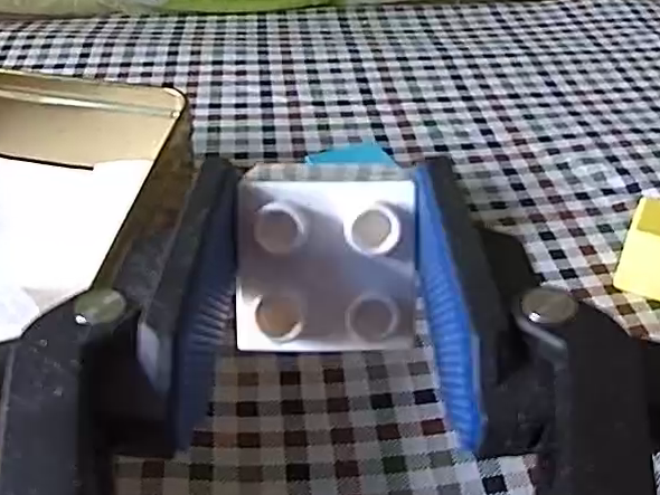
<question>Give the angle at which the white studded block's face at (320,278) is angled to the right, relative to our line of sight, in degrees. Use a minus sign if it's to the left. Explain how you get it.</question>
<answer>Normal (right, down, forward): (0.02, 0.37, -0.93)
Result: 1</answer>
